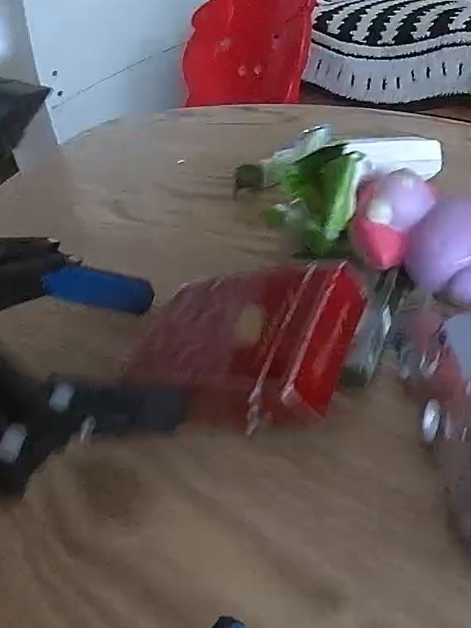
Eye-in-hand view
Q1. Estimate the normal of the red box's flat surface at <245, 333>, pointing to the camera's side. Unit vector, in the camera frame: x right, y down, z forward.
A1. x=-0.50, y=-0.61, z=-0.61

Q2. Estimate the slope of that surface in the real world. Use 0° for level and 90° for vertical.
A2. 15 deg.

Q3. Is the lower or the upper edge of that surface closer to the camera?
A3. The lower edge.

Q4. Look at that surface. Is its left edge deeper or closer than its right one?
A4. Deeper.

